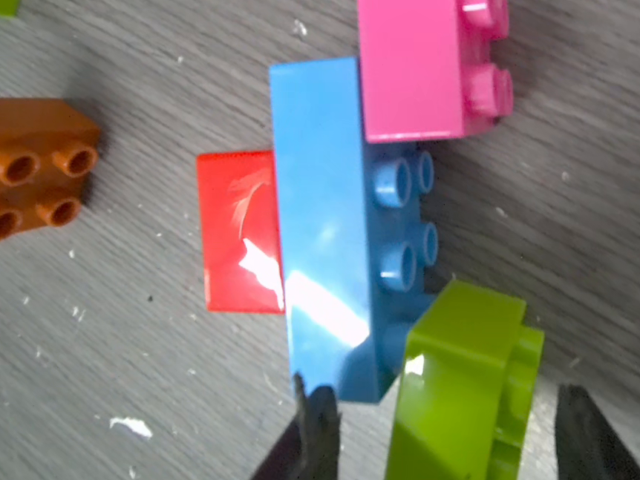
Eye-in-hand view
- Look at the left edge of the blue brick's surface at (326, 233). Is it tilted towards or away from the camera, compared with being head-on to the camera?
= away
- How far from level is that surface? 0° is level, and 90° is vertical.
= 4 degrees
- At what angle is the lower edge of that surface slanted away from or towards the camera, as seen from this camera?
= 13 degrees away
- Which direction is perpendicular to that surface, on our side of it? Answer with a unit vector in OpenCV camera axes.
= (-0.48, 0.20, -0.85)
